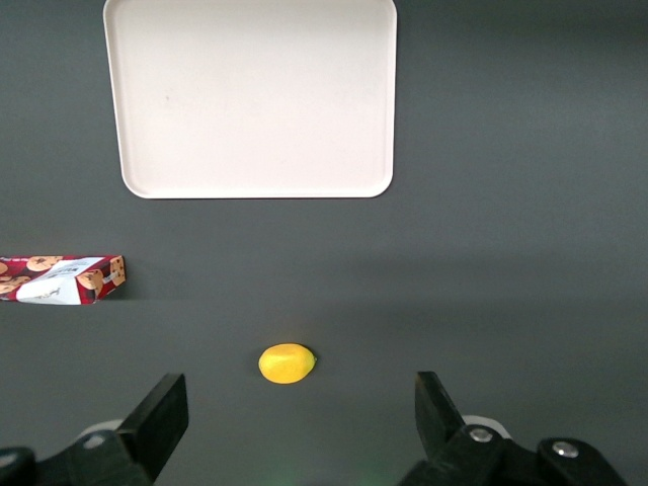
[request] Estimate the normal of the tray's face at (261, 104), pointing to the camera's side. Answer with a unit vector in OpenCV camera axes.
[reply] (-0.02, 0.21, -0.98)
